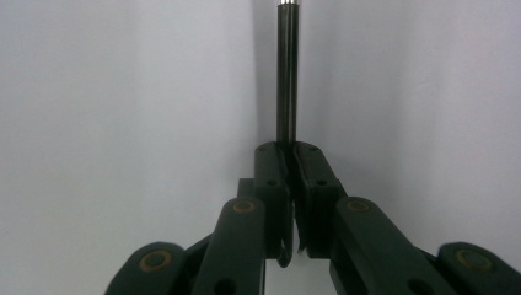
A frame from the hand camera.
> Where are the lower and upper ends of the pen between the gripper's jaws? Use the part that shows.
column 285, row 143 and column 289, row 0
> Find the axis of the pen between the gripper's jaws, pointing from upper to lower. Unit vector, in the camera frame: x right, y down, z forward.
(0.00, 0.95, 0.32)
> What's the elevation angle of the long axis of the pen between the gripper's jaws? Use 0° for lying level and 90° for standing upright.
8 degrees
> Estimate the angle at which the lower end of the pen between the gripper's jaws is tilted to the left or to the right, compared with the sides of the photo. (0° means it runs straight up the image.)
2 degrees to the left
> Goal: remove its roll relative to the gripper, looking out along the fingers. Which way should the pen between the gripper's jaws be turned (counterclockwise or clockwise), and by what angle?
0 degrees
